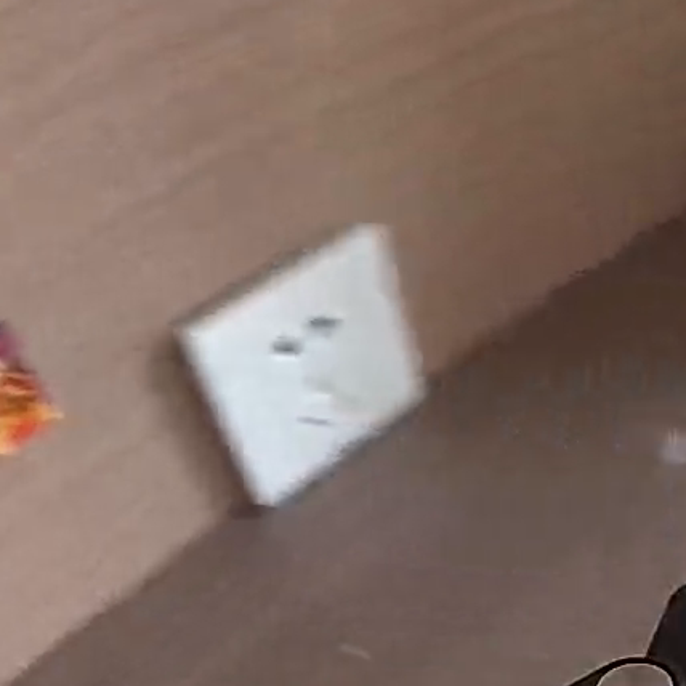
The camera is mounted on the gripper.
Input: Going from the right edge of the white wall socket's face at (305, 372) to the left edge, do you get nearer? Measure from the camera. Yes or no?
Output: yes
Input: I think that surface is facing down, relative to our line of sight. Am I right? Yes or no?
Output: yes
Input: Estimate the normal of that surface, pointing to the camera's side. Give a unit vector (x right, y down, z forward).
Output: [0.50, 0.38, -0.78]
